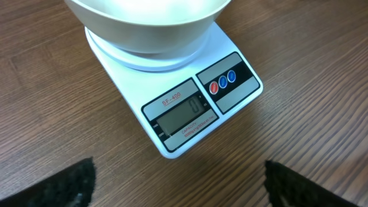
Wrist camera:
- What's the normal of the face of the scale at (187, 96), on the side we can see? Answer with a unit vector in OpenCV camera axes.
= x=0.24, y=-0.25, z=-0.94
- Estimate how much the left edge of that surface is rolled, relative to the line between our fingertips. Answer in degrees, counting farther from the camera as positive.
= -14
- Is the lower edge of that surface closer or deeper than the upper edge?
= Closer.
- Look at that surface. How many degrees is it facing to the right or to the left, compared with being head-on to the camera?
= 16° to the right.
